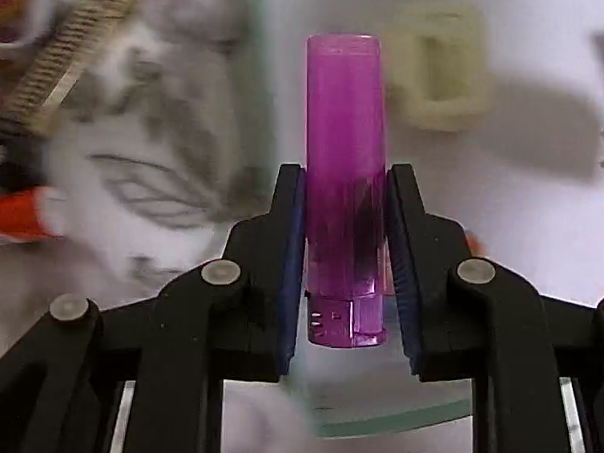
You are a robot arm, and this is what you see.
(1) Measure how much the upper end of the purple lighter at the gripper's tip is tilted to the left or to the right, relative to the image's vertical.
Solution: 1 deg right
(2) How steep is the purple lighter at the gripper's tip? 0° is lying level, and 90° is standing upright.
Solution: 11 deg
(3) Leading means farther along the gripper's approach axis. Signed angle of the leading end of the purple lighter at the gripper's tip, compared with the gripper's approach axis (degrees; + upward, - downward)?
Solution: 63
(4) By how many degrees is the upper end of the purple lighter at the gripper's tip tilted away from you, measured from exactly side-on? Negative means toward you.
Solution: -5
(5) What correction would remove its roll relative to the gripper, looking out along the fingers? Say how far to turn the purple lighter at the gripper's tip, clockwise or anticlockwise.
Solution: turn it 1 deg anticlockwise
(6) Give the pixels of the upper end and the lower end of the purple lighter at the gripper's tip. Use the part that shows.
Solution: column 346, row 34 and column 340, row 347
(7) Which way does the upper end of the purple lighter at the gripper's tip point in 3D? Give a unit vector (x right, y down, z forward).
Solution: (0.02, -0.99, -0.15)
